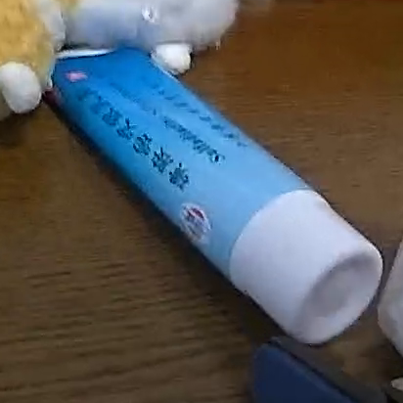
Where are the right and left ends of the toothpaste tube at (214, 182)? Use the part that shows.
(357, 319) and (66, 49)

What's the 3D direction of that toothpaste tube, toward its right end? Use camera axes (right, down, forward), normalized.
[0.51, 0.49, -0.71]

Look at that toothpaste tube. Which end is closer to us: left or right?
right

